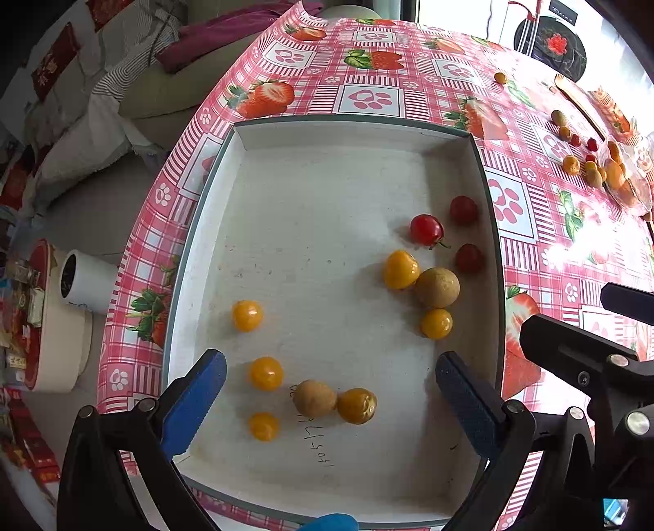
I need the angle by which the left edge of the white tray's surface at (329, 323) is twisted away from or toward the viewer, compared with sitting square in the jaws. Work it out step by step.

Normal (right, down, forward): (-0.11, -0.32, -0.94)
Line between the fingertips: (1.00, 0.01, 0.00)
Result: away from the viewer by 6 deg

